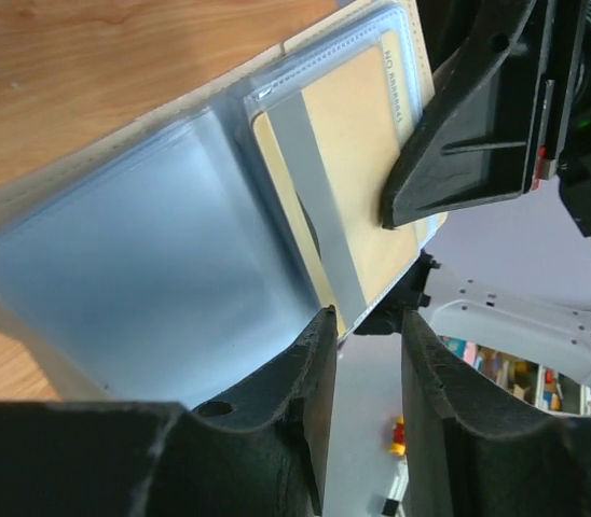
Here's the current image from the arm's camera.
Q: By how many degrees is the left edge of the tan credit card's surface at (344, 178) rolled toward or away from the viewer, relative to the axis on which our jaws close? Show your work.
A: Normal (right, down, forward): (0.68, 0.27, -0.68)
Line between the fingertips: (0.99, 0.01, -0.15)
Result: 52° toward the viewer
